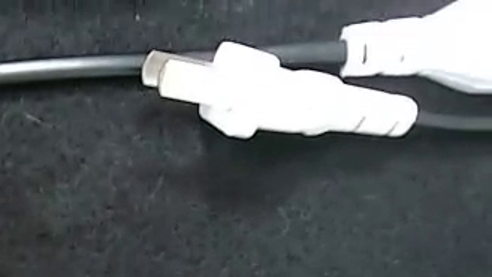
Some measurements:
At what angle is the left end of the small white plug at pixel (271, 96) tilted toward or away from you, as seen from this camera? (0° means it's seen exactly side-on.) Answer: 25 deg toward
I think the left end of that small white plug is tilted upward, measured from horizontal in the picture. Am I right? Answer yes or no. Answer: yes
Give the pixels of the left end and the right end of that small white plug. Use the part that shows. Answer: (142, 70) and (412, 125)
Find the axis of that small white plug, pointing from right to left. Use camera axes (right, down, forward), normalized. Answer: (-0.89, -0.21, -0.40)
